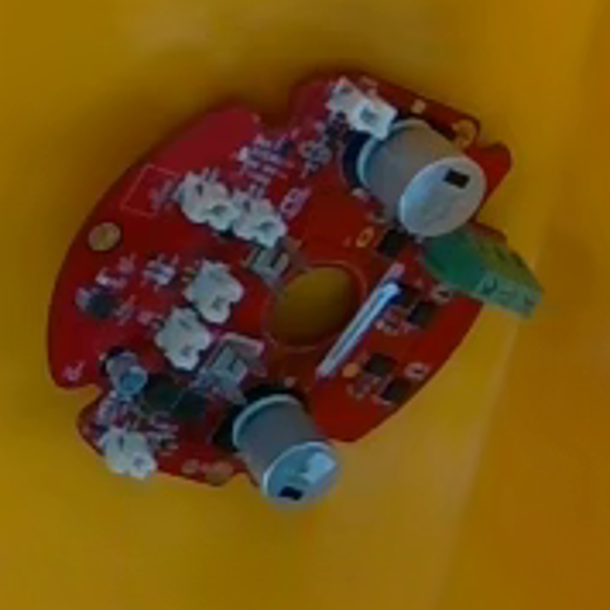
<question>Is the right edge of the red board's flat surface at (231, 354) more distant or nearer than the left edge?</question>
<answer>More distant.</answer>
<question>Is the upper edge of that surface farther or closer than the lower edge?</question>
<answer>Closer.</answer>
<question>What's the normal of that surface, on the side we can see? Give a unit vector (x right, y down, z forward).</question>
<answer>[0.47, 0.57, -0.68]</answer>
